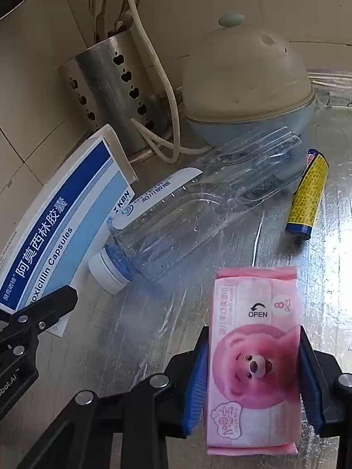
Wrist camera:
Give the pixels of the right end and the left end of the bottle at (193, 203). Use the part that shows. (299, 138) and (95, 279)
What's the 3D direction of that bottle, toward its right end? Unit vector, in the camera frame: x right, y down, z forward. [0.81, -0.58, -0.07]
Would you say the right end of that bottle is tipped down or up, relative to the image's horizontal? up
